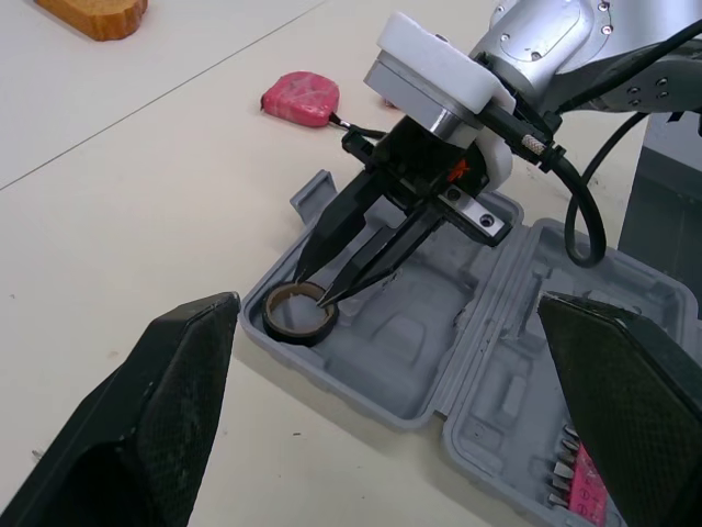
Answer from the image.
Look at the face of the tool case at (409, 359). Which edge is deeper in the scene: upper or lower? upper
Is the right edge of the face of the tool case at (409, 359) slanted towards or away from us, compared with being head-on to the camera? away
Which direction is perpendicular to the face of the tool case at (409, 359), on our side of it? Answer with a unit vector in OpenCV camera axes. (0.14, -0.58, -0.80)
